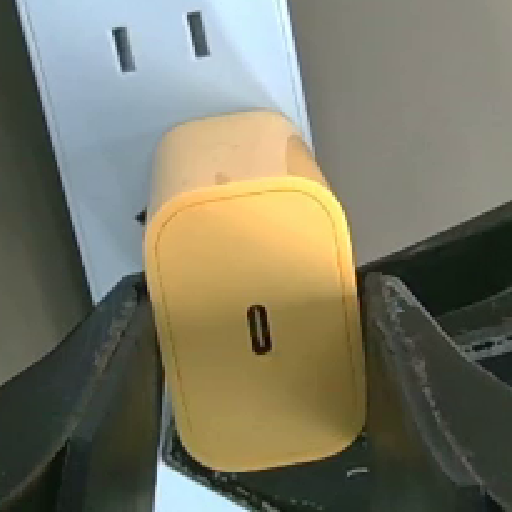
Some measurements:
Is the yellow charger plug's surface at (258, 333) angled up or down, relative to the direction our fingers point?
Up
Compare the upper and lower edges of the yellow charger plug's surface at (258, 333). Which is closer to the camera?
The upper edge
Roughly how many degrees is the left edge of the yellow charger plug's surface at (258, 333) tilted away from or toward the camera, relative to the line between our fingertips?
5° toward the camera
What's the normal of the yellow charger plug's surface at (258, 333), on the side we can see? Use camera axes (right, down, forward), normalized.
x=0.06, y=0.36, z=-0.93
